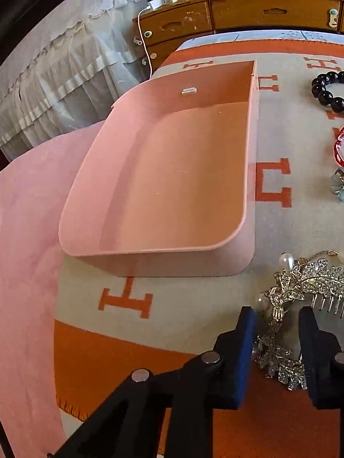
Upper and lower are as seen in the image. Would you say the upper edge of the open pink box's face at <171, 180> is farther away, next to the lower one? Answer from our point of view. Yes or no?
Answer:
yes
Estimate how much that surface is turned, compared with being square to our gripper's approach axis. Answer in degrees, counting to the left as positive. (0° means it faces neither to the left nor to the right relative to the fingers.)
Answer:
2
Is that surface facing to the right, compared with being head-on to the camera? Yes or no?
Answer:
no
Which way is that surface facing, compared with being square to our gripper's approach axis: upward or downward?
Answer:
up
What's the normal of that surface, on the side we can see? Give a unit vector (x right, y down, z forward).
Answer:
x=-0.41, y=-0.42, z=-0.81
